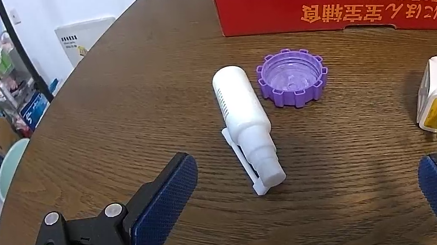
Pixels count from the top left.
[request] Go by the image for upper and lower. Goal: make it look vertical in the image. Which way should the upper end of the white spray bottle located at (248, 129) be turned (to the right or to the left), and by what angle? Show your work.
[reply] Ends: upper (225, 66); lower (273, 191)
Result: turn it right by 21°
